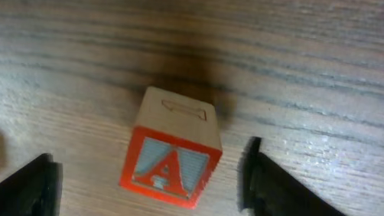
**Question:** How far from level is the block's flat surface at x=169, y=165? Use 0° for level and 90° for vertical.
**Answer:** 1 deg

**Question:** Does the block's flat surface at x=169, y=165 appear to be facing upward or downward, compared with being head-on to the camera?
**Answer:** down

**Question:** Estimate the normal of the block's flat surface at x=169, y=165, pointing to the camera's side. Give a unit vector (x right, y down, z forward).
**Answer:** (0.02, 0.49, -0.87)

